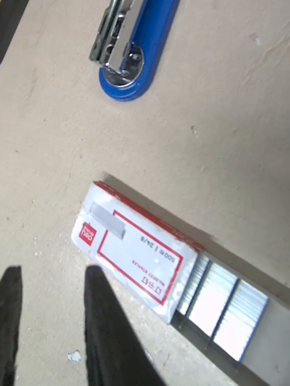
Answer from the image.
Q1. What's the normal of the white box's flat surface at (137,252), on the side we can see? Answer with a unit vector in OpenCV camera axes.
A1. [-0.38, 0.03, -0.92]

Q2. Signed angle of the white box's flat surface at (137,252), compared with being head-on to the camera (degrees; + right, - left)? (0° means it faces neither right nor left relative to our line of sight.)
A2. -25

